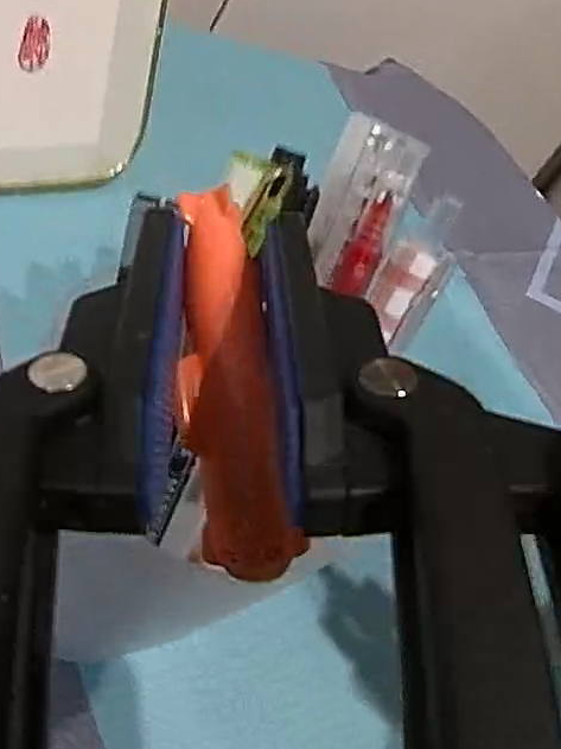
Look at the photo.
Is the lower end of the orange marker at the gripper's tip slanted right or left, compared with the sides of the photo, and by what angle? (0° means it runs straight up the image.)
right by 6°
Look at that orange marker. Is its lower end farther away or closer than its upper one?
closer
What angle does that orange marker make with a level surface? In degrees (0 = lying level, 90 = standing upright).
19°
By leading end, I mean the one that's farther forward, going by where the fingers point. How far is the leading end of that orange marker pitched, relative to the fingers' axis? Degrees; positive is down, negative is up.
-38
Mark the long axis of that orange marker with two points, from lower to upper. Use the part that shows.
(250, 583) and (207, 189)
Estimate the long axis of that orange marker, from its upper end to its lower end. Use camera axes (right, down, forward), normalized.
[0.13, 0.97, -0.19]
